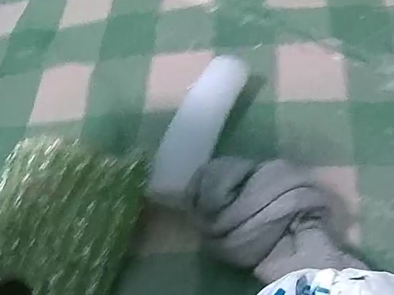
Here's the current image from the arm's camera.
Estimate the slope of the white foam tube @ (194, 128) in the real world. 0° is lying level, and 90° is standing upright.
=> 6°
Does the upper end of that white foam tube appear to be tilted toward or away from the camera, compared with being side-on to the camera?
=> away
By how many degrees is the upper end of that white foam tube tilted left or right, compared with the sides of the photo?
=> right by 27°
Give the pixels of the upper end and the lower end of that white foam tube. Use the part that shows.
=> (234, 55) and (158, 203)
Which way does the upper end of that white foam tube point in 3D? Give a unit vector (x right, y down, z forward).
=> [0.38, -0.83, 0.41]
